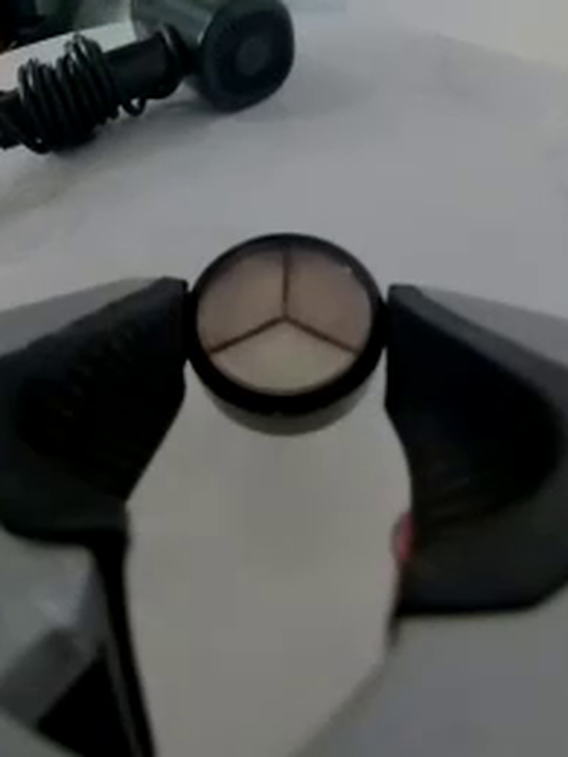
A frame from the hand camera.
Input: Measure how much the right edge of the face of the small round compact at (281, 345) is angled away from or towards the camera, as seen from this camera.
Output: 3° towards the camera.
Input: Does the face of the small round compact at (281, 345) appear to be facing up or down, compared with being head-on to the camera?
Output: Up.
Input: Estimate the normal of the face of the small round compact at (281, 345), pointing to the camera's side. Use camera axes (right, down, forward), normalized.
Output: [-0.04, -0.23, -0.97]
